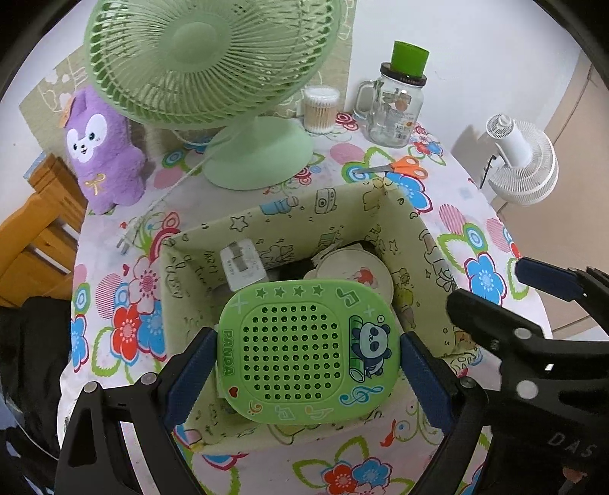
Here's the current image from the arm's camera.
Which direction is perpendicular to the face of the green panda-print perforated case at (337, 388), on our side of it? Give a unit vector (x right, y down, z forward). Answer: [-0.02, -0.43, -0.90]
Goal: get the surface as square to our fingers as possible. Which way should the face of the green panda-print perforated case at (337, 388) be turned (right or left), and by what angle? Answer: turn it right by 2°
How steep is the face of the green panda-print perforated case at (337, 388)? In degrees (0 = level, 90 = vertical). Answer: 4°
